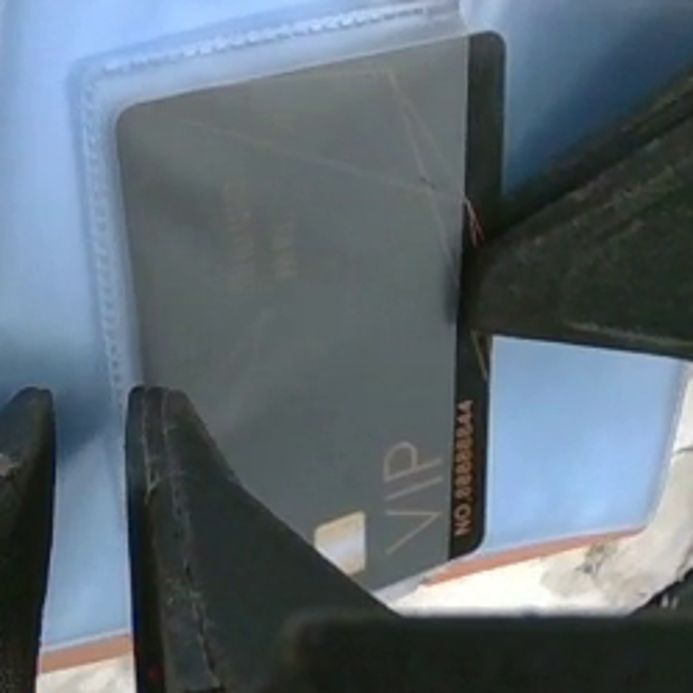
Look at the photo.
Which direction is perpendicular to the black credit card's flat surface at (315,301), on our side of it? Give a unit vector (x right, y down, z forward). x=0.57, y=0.29, z=-0.77
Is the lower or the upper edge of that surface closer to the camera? upper
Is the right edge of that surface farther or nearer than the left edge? farther
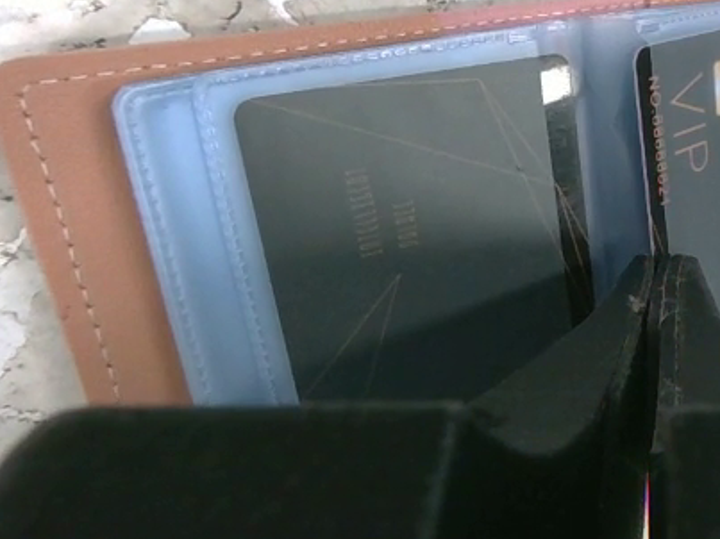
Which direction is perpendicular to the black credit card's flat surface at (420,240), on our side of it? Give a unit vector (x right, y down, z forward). x=0.29, y=0.24, z=-0.93
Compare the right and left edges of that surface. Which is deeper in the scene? right
